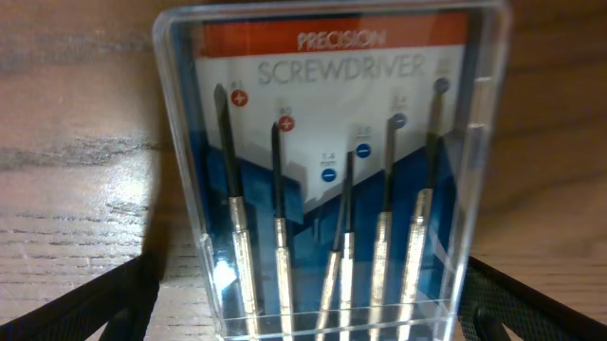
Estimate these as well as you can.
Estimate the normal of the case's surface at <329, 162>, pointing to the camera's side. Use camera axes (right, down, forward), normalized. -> [0.08, 0.31, -0.95]
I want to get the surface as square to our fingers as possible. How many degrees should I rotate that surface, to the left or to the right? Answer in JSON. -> {"turn": "left", "degrees": 5}
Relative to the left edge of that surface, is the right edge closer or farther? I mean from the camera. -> Farther.
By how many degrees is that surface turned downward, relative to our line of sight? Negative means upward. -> 17
